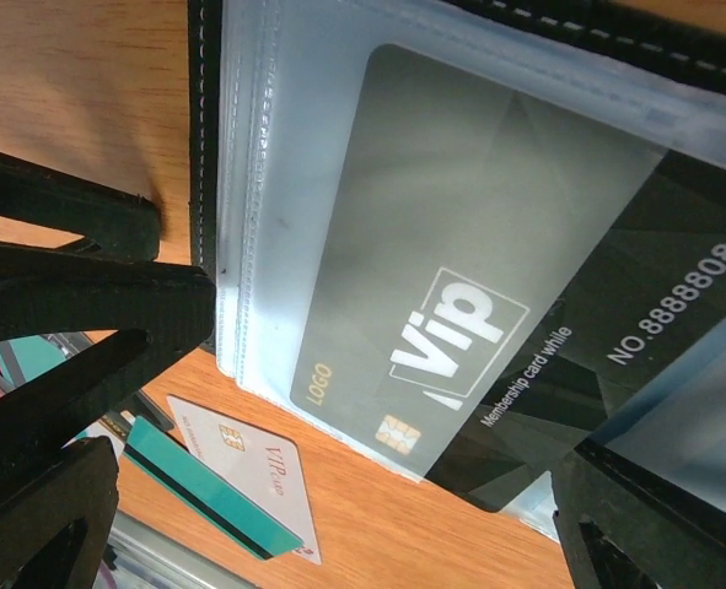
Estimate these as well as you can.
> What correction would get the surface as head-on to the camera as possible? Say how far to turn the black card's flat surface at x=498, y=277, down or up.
Turn it 34° up
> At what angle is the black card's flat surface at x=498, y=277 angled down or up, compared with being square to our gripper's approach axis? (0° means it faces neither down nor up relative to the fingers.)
14° down
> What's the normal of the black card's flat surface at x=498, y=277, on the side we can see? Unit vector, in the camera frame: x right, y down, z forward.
(-0.42, 0.57, -0.71)
